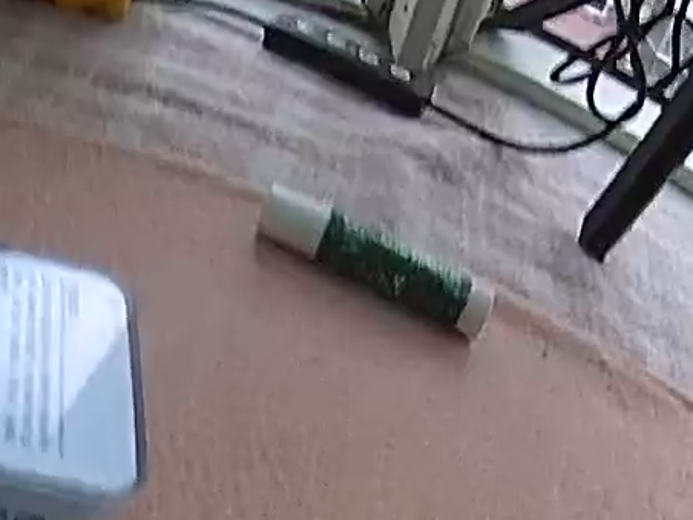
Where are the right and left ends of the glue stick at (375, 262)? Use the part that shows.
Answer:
(483, 323) and (263, 207)
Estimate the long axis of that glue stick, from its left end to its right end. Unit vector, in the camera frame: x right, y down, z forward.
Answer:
x=0.90, y=0.43, z=0.01
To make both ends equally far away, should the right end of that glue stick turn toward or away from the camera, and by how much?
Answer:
Turn it toward the camera by 2°.
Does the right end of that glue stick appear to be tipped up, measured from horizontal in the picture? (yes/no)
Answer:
No.
